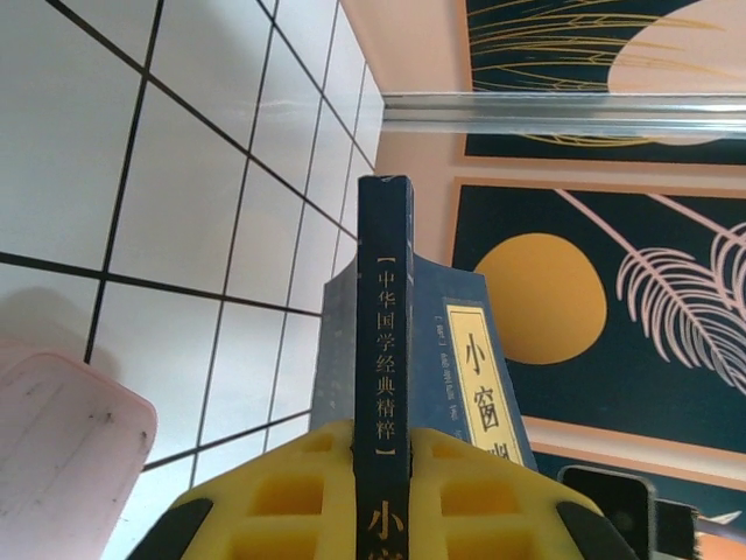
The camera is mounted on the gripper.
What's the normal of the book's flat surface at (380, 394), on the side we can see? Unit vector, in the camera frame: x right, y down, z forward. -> x=0.00, y=-0.18, z=-0.98
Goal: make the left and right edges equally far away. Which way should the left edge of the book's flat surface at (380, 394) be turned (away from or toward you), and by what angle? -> turn it 1° away from me
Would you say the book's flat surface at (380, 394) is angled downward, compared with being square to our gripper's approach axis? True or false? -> false
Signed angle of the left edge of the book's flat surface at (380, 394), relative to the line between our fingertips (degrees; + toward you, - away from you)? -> 0
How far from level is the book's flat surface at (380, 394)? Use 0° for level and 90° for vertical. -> 76°
